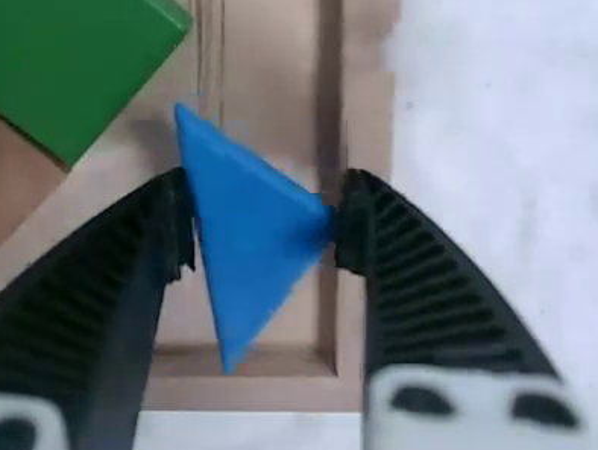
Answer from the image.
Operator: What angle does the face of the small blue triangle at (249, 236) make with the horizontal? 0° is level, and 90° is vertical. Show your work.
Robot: Normal (right, down, forward): x=0.08, y=0.44, z=-0.89
Up: x=0.05, y=0.53, z=-0.85
Result: 6°
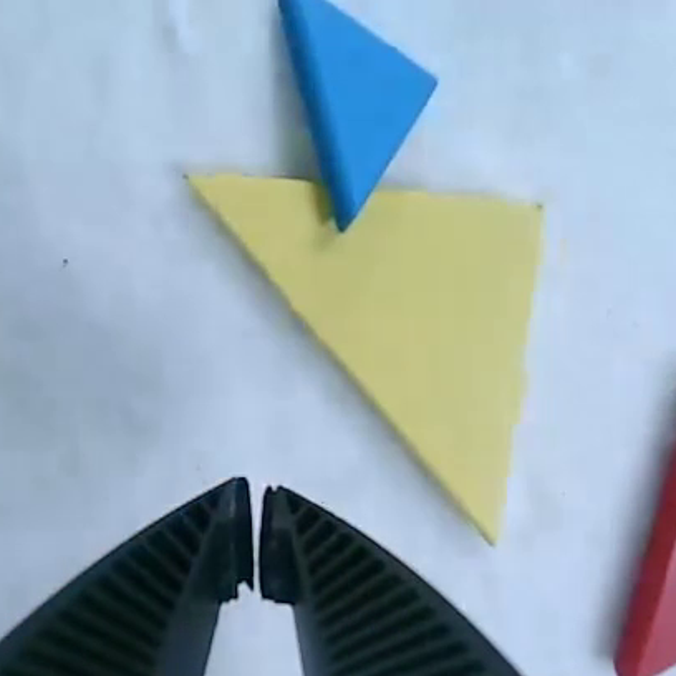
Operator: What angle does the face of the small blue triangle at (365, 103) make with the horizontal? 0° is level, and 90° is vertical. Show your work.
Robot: Normal (right, down, forward): x=0.20, y=-0.13, z=-0.97
Up: x=0.09, y=0.10, z=-0.99
Result: 15°
